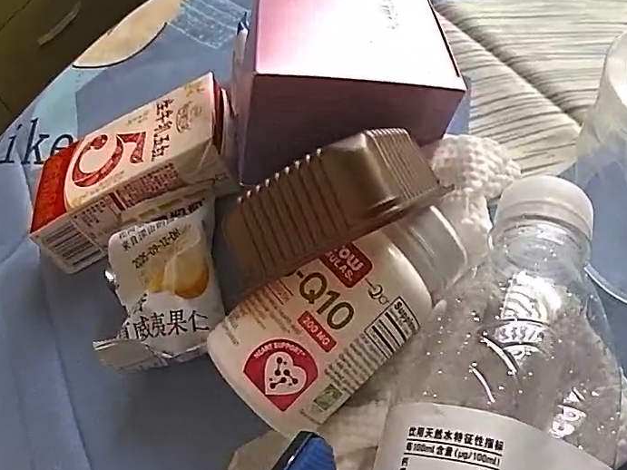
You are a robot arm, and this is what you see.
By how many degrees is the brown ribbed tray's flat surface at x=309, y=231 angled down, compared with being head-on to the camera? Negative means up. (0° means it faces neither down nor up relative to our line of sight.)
7
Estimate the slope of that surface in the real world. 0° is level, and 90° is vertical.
39°
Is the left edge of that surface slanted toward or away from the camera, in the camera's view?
Away from the camera
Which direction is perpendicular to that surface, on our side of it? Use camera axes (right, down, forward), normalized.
x=-0.49, y=0.12, z=-0.86
